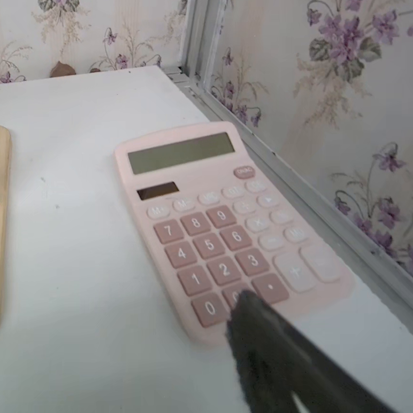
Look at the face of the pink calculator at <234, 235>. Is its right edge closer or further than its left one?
further

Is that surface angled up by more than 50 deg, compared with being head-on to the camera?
no

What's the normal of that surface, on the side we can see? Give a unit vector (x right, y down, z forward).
(0.25, -0.59, -0.77)

